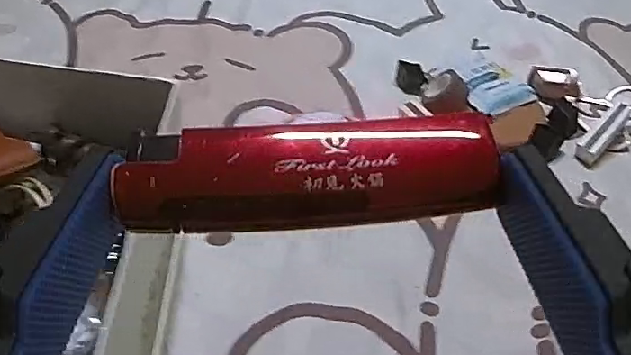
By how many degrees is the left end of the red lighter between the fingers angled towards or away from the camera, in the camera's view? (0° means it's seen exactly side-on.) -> 4° towards the camera.
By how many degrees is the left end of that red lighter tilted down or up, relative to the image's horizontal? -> 5° down.
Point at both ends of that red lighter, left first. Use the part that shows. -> (110, 188) and (501, 157)
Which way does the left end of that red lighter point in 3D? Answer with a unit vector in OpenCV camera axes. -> (-0.99, 0.08, -0.08)
